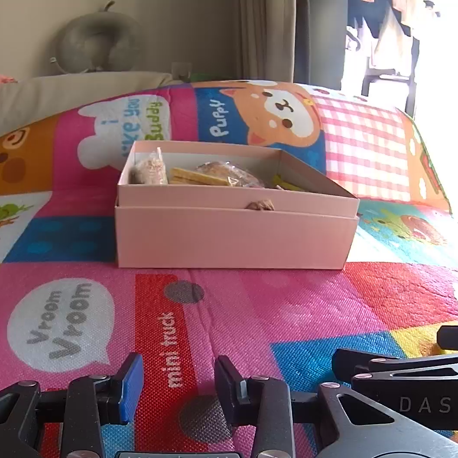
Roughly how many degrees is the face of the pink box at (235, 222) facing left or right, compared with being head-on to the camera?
14° right.
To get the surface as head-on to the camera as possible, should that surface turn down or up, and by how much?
Turn it 21° up.
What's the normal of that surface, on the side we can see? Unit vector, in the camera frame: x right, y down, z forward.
x=0.21, y=0.36, z=-0.91
